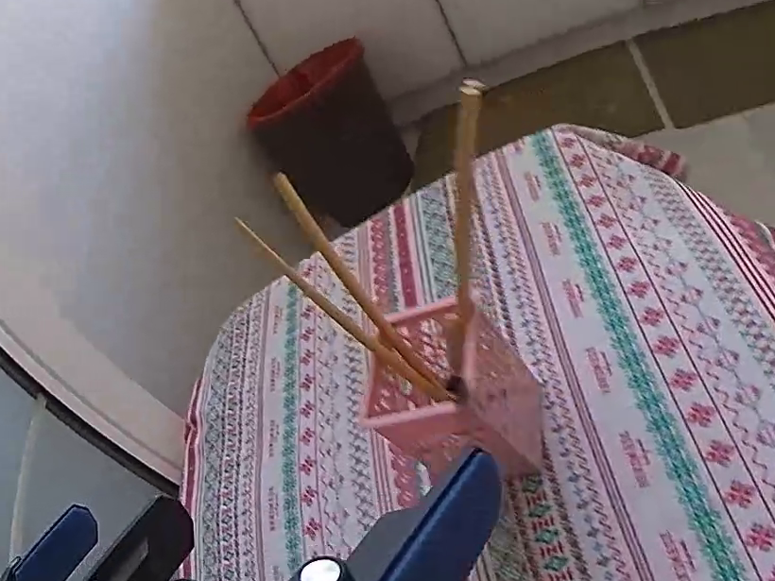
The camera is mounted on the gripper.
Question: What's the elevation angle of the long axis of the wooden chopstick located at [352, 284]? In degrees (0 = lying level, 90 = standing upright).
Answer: 47 deg

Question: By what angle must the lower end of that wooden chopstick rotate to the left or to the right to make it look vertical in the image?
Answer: turn it left by 37 deg

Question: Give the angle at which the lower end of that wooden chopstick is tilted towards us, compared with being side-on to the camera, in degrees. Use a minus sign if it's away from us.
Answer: 10

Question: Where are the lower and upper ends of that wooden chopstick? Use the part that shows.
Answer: [437, 388] and [275, 175]

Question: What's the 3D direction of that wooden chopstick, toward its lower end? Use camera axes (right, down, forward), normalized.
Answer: [0.64, 0.76, -0.12]

